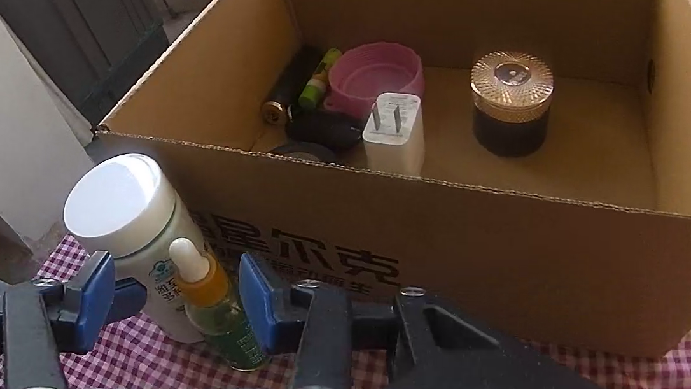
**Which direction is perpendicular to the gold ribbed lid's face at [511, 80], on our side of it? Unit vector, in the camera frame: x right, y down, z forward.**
[-0.19, -0.59, -0.79]

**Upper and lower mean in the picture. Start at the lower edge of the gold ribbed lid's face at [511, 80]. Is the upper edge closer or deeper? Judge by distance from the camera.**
deeper

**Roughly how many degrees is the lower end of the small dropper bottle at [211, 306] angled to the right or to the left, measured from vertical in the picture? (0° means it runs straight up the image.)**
29° right

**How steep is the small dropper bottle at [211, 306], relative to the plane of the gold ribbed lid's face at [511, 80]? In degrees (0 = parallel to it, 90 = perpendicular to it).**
71°

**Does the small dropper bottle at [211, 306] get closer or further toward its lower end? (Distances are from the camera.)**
further

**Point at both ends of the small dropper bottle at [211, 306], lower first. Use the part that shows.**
[248, 373] and [175, 239]

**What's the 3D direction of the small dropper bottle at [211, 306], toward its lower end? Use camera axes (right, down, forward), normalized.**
[0.24, 0.80, 0.55]

